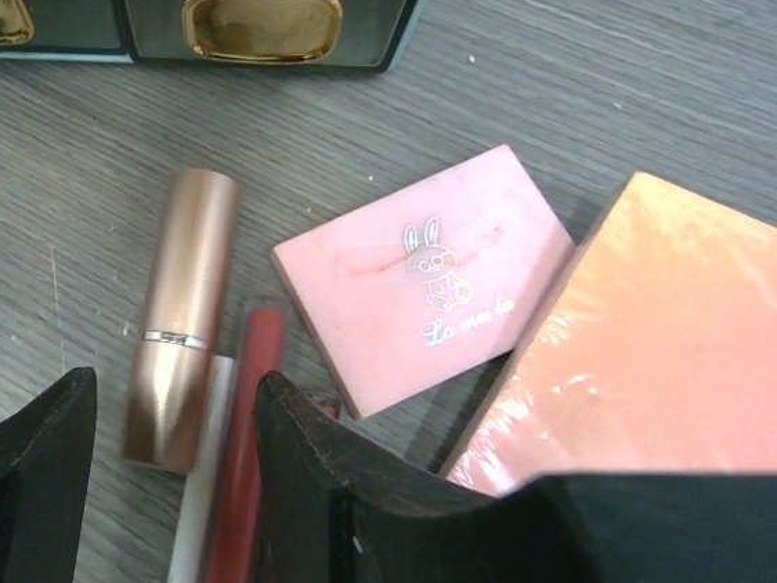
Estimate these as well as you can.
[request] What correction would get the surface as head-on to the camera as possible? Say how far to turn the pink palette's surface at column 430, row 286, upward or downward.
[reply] Turn it down by 17 degrees.
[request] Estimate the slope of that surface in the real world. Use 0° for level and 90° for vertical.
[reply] 2 degrees.
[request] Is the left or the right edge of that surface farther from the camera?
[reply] Right.
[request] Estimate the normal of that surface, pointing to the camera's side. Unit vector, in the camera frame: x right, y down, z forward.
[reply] [0.22, -0.28, -0.94]
